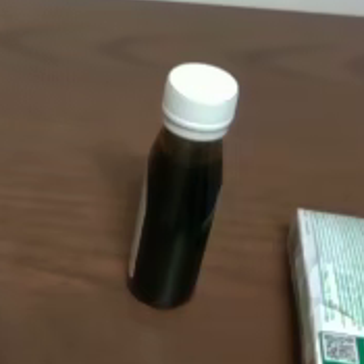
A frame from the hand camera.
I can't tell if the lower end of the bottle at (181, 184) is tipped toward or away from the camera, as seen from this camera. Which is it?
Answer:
away from the camera
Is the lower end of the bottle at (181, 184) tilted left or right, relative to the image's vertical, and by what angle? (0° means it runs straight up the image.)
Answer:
12° left
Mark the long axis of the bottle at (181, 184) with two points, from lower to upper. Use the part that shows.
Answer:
(155, 306) and (206, 65)
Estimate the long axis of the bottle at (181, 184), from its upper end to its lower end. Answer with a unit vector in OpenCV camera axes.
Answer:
x=-0.18, y=0.84, z=0.52
